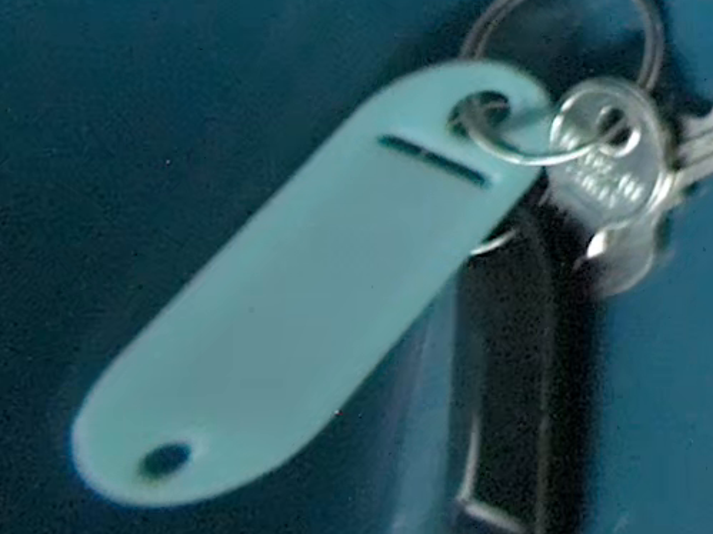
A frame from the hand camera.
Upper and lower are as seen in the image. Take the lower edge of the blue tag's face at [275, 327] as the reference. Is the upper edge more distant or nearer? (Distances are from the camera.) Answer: nearer
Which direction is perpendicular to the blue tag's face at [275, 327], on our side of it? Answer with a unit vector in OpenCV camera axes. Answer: x=0.01, y=0.45, z=-0.89
